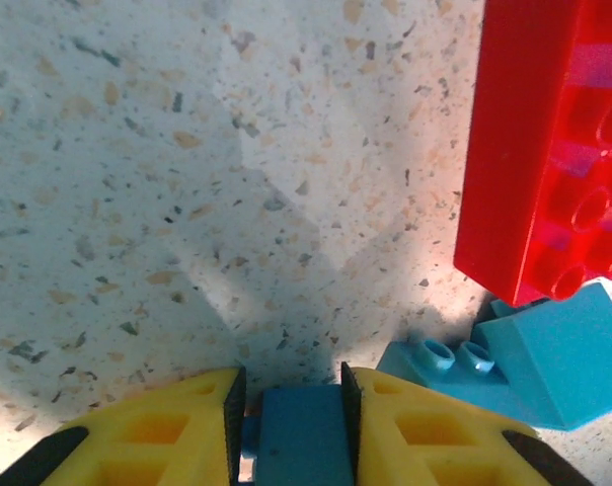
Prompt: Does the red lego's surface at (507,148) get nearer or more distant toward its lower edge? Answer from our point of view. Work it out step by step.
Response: Normal (right, down, forward): (-0.91, 0.26, -0.33)
Result: More distant.

